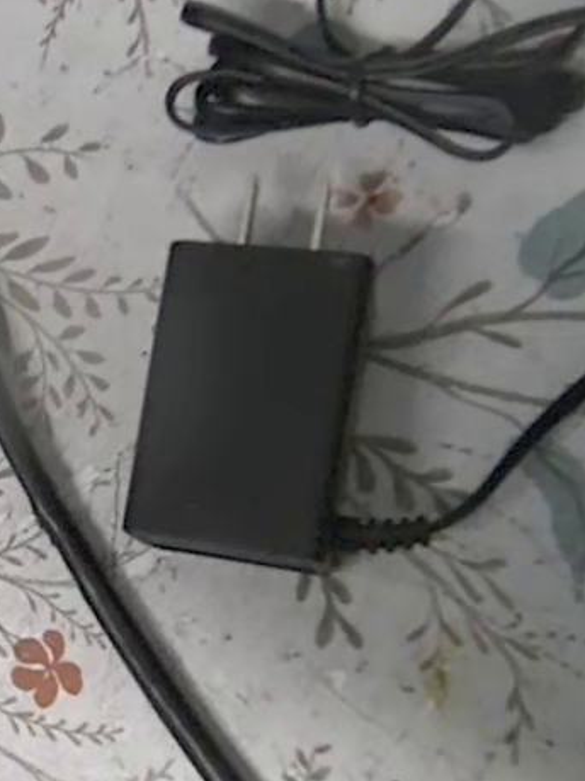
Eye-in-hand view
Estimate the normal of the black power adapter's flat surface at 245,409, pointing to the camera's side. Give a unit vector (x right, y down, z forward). x=-0.08, y=-0.23, z=-0.97
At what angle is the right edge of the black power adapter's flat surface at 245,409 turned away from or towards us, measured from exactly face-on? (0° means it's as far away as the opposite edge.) Towards us by 7°
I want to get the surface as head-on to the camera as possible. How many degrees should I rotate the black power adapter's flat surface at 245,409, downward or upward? Turn it downward by 13°
